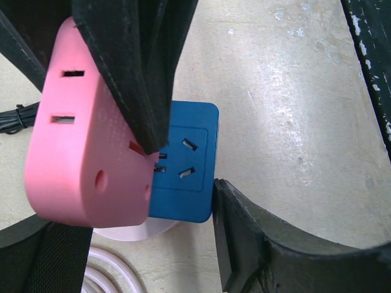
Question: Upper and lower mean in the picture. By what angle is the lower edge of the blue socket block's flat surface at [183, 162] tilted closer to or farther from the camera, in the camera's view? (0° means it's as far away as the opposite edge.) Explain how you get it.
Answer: Normal (right, down, forward): [0.00, -0.15, -0.99]
Result: closer by 5°

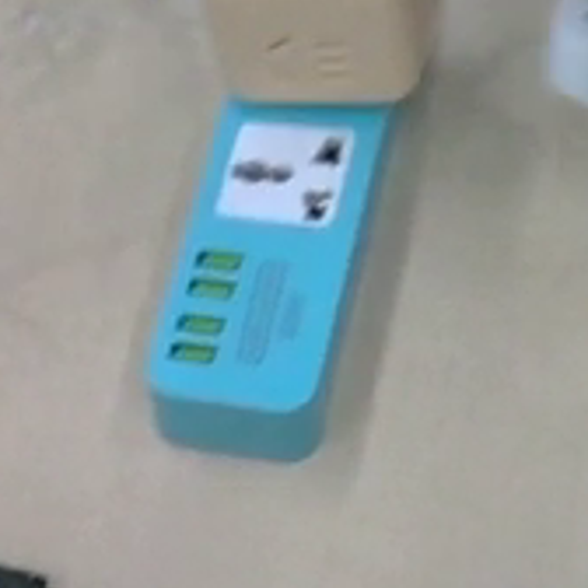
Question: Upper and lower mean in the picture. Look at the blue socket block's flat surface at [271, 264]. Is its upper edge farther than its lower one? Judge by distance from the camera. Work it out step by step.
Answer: Normal (right, down, forward): [-0.04, -0.52, -0.85]
Result: yes

